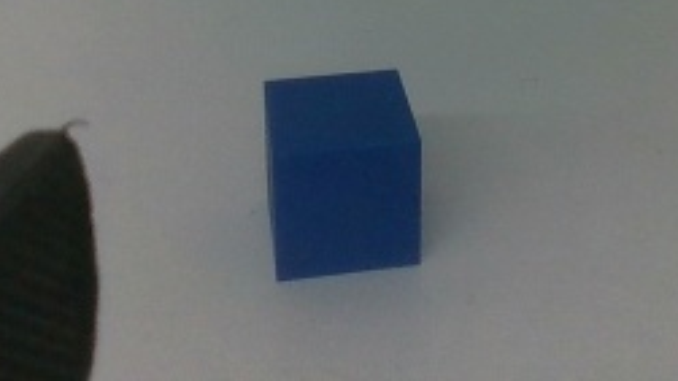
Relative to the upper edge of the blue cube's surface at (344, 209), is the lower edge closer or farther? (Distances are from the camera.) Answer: Farther
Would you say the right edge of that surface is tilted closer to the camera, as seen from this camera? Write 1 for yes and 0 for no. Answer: 0
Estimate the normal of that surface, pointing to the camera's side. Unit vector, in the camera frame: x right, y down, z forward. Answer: [0.15, 0.64, -0.76]
